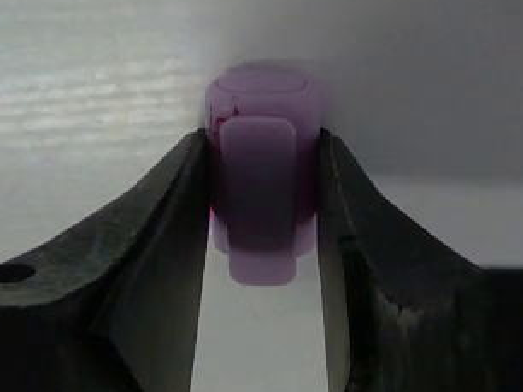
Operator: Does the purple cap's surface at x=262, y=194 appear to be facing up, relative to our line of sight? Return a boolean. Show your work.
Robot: Normal (right, down, forward): x=-0.01, y=0.57, z=-0.82
Result: false
